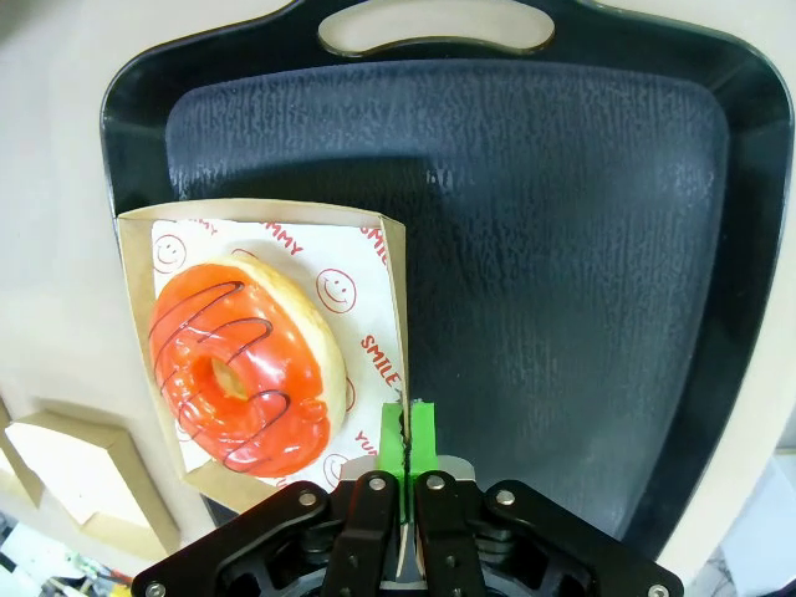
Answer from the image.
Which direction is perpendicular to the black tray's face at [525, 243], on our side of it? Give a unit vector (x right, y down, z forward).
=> x=-0.13, y=0.39, z=-0.91
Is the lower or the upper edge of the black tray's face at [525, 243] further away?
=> Lower
